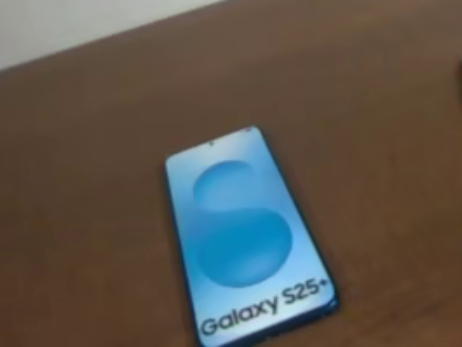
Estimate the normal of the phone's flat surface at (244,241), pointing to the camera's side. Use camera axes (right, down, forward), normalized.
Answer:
(-0.27, -0.71, -0.65)
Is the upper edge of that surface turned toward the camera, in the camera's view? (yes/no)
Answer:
no
